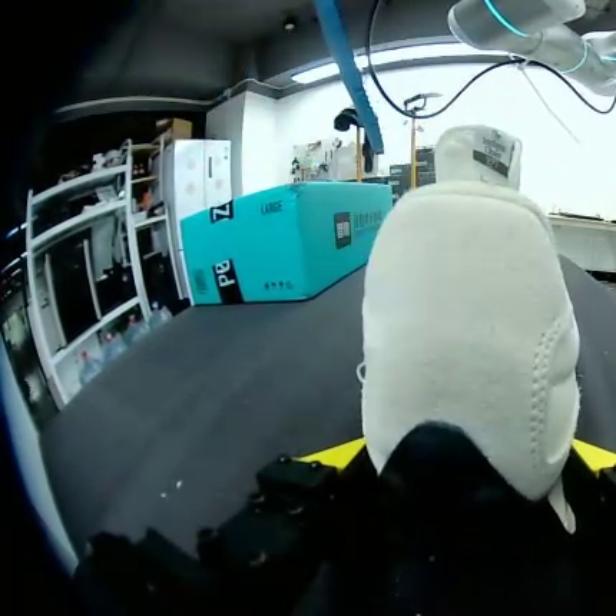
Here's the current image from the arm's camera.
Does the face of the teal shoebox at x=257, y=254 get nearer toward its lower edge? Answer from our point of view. No.
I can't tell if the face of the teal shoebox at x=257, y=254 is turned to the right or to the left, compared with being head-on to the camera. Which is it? To the left.
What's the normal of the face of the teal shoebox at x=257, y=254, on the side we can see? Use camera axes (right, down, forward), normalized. [-0.49, 0.38, -0.78]
